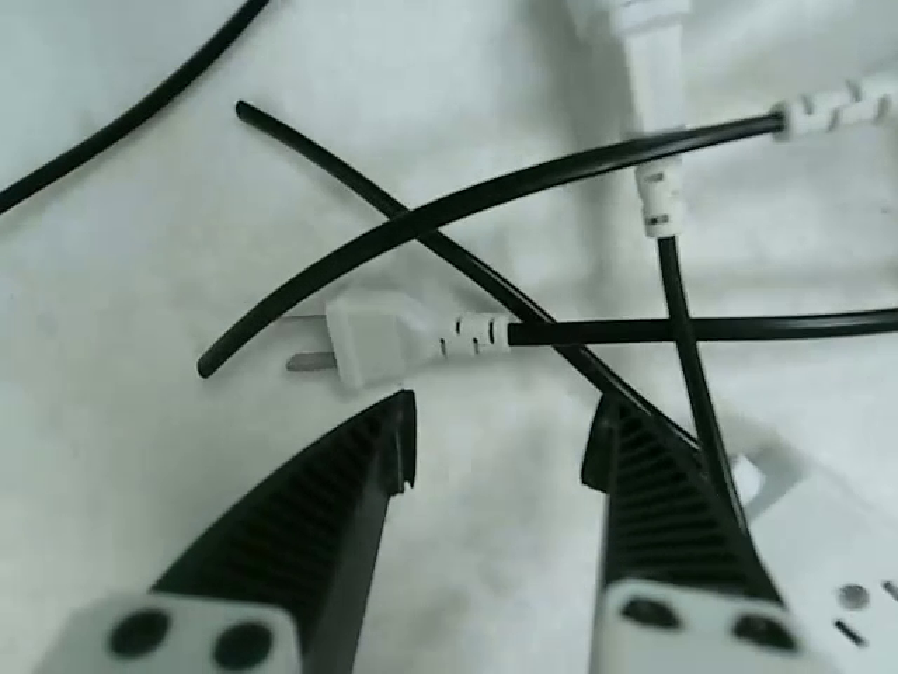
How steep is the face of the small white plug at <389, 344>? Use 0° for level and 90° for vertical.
4 degrees.
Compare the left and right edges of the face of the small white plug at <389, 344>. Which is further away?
Left.
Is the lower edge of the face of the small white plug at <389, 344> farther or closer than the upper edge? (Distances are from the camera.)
Farther.
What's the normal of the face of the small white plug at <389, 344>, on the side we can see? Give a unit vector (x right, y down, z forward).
(-0.24, 0.29, -0.93)
